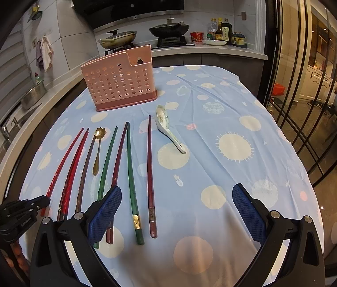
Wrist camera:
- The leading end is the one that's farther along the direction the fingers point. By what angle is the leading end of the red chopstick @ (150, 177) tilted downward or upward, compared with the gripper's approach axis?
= up by 34 deg
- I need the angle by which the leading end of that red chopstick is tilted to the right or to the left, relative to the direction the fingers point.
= left by 10 deg
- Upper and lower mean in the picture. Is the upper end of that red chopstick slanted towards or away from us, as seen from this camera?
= away
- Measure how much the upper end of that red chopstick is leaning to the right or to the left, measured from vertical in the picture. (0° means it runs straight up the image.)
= left by 2 deg
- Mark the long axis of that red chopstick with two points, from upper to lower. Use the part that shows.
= (150, 115) and (154, 238)
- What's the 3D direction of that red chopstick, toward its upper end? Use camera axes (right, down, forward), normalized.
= (-0.09, -0.72, 0.69)
